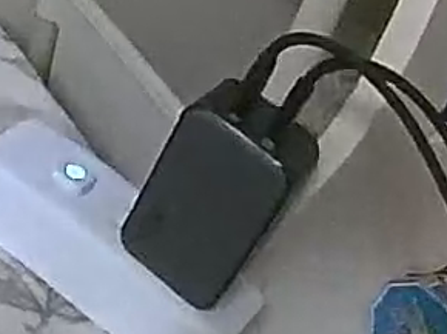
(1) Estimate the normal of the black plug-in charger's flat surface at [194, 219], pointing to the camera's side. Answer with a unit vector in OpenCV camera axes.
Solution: (-0.35, 0.34, -0.88)
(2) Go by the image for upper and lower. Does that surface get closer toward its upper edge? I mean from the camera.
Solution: Yep
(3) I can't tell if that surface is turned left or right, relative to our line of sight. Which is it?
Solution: Left
